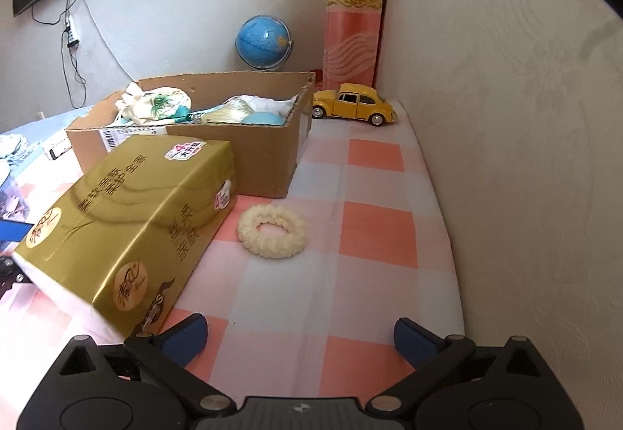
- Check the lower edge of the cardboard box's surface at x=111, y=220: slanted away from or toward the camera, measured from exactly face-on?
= Toward.
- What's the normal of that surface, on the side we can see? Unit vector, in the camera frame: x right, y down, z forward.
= (0.07, -0.73, -0.68)
